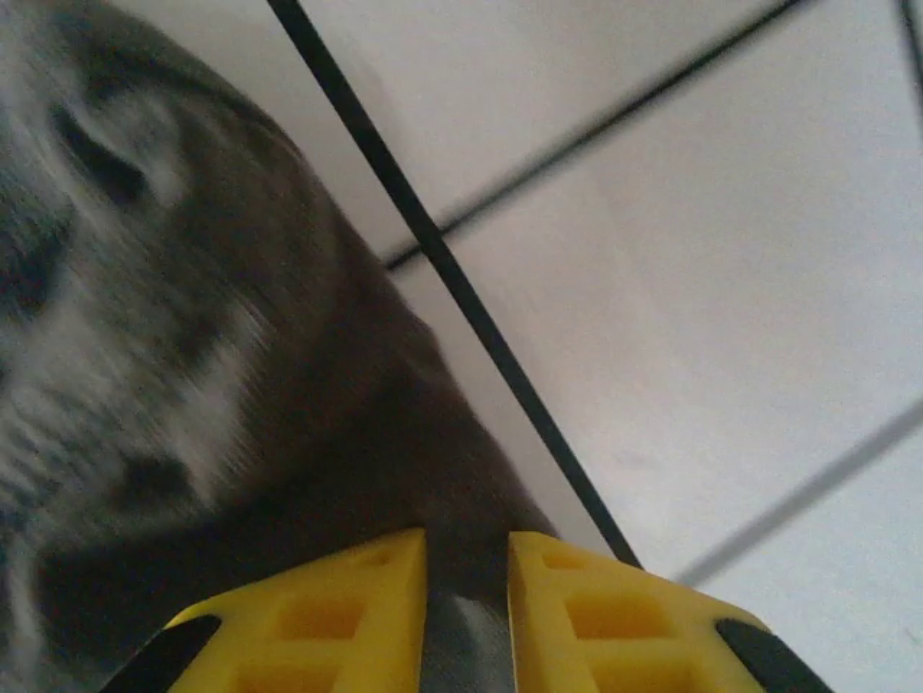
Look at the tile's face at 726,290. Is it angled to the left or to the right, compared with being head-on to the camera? Right
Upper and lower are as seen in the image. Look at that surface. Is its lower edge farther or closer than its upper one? Farther
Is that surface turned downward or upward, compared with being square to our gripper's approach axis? Up
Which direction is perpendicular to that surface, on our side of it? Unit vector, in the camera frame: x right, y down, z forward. [0.23, 0.26, -0.94]
